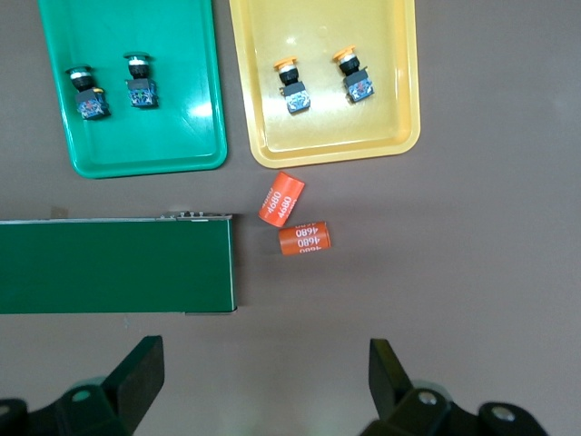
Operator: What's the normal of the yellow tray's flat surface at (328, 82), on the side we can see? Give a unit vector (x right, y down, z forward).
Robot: [-0.02, 0.21, -0.98]
